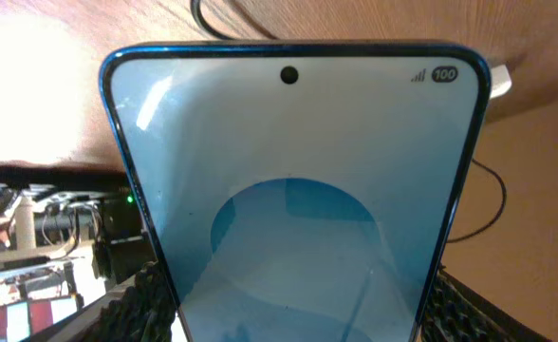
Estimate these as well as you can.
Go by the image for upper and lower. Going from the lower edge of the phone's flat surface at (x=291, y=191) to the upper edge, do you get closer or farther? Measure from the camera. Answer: Closer
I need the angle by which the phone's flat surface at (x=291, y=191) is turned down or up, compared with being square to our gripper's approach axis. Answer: 3° down
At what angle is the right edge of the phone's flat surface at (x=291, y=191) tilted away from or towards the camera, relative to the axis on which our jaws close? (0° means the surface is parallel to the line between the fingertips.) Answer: 1° towards the camera
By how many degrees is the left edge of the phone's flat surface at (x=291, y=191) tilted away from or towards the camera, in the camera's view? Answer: 4° away from the camera
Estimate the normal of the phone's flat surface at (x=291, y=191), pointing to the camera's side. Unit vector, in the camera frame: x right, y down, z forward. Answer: (-0.10, 0.48, -0.87)
